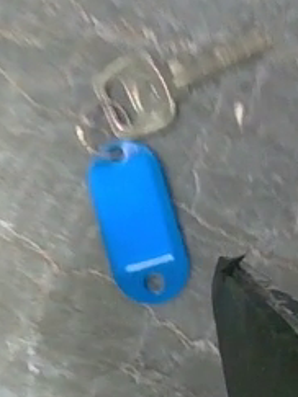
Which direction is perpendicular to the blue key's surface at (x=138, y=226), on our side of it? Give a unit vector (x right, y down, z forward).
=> (-0.07, -0.03, -1.00)
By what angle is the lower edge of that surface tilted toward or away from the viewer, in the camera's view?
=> 0°.
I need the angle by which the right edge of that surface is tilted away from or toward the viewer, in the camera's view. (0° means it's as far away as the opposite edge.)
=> 5° toward.
